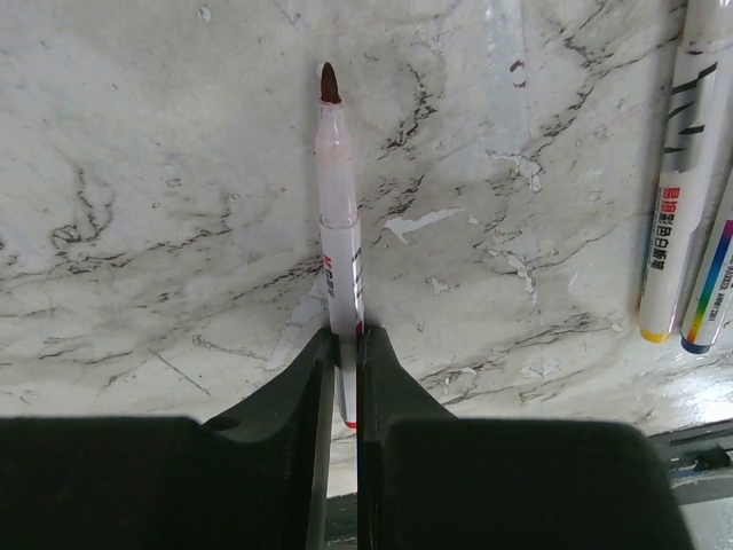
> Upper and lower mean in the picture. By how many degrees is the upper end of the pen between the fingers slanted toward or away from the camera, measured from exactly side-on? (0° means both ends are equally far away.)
44° toward the camera
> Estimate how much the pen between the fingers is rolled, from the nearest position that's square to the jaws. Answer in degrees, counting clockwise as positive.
-1
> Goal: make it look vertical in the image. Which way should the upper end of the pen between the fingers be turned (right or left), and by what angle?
turn it 4° right
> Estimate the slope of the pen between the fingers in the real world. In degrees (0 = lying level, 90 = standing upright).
4°
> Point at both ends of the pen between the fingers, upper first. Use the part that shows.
<329, 63> and <352, 428>
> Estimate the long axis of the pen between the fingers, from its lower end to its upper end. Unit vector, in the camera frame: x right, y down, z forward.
x=-0.01, y=-0.77, z=-0.64
